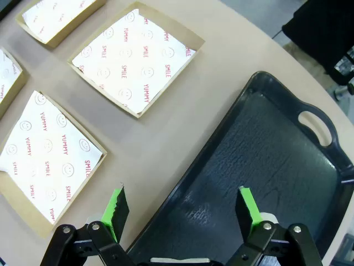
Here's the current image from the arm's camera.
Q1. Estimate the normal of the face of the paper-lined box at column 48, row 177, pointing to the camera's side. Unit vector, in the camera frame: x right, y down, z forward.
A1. [0.13, -0.16, -0.98]

